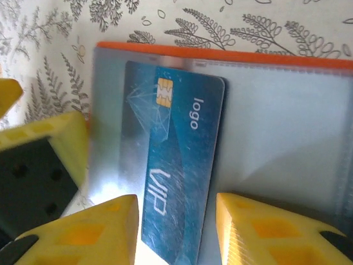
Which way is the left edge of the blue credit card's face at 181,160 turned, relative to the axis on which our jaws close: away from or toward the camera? away
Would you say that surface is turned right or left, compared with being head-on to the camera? left
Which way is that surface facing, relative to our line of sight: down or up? down
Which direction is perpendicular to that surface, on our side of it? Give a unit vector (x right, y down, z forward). (-0.65, 0.16, -0.74)
